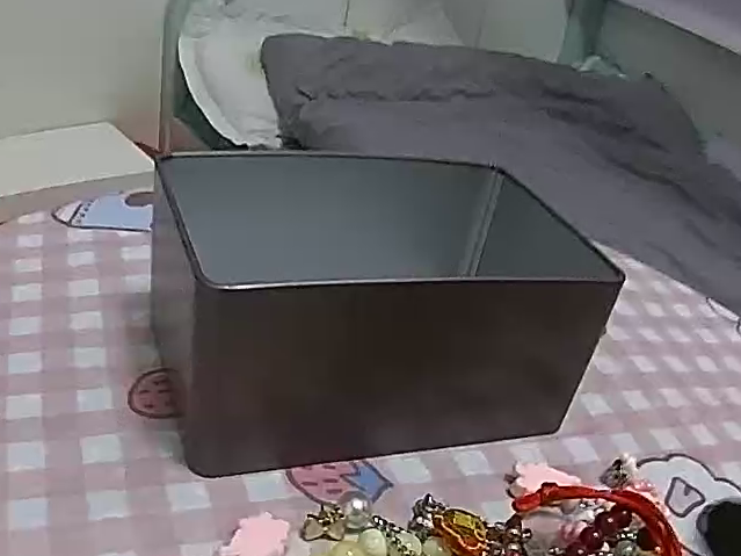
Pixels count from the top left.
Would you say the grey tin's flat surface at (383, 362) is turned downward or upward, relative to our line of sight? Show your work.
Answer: Normal (right, down, forward): (0.37, 0.51, -0.78)
Result: downward
